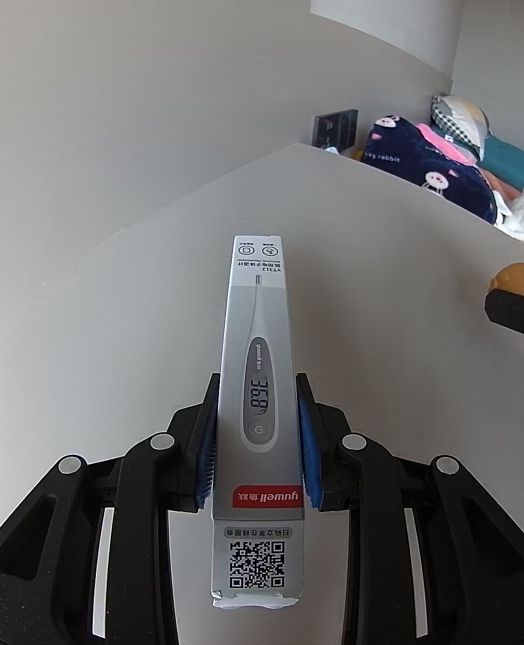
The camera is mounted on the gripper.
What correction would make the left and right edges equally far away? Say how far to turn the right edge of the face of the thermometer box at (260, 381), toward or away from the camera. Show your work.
Normal (right, down, forward): [0.00, -0.65, -0.76]
Result: 0°
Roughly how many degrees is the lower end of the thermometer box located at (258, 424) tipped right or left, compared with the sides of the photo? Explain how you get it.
Ends: lower (253, 608); upper (262, 236)
Result: 1° left
